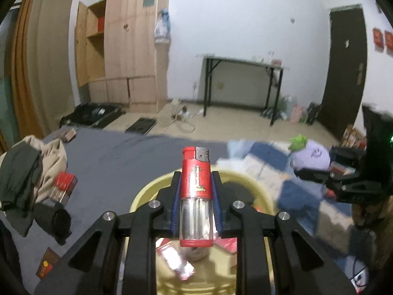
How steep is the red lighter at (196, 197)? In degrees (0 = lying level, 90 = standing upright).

17 degrees

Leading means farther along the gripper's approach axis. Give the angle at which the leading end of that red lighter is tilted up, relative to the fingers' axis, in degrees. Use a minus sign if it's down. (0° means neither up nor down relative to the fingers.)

36

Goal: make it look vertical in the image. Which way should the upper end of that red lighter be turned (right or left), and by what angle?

turn it 1 degree right

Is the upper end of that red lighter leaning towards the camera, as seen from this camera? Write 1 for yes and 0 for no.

0

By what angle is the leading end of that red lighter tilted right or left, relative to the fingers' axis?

1 degree left

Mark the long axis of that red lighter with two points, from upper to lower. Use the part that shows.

(195, 147) and (197, 247)

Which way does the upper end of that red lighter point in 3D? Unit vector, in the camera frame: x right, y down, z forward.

[-0.02, -0.82, 0.58]

